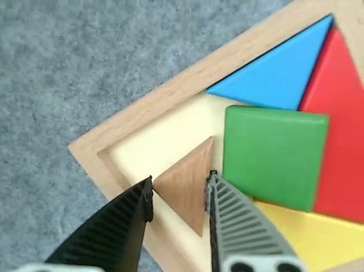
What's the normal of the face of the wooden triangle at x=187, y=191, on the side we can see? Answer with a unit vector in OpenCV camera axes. x=0.03, y=0.33, z=-0.94
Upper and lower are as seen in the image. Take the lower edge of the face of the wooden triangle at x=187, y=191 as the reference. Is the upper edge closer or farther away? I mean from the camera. Closer
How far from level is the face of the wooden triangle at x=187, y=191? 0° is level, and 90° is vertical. 4°
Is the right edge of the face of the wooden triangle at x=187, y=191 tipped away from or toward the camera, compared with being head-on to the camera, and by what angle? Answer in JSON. {"direction": "away", "degrees": 3}
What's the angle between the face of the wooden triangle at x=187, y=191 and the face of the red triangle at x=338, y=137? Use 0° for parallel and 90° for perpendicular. 3°
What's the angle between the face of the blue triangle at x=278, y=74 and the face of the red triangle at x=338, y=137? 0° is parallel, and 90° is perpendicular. 2°
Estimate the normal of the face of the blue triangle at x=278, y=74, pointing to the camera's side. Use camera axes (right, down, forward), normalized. x=-0.06, y=0.28, z=-0.96
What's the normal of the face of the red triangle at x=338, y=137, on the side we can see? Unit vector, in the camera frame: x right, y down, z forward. x=-0.02, y=0.31, z=-0.95
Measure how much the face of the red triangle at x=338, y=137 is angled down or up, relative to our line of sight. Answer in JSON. {"direction": "down", "degrees": 21}
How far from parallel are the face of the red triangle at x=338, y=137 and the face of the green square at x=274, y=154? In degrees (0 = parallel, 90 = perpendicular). 17°
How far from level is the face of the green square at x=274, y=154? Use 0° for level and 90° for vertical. 16°
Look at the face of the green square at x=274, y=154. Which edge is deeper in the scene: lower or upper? Lower
